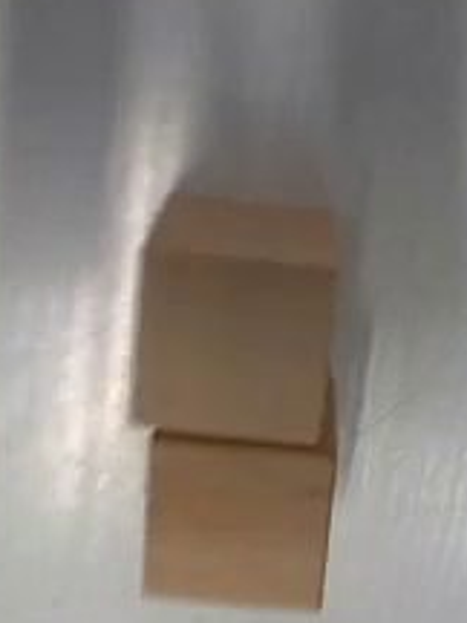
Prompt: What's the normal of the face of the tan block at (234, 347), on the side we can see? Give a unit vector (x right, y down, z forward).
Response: x=-0.08, y=0.31, z=-0.95

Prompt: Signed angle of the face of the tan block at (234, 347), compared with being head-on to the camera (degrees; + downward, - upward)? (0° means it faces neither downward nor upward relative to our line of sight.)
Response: 20

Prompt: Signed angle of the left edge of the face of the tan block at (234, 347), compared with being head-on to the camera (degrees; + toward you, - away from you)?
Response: -5

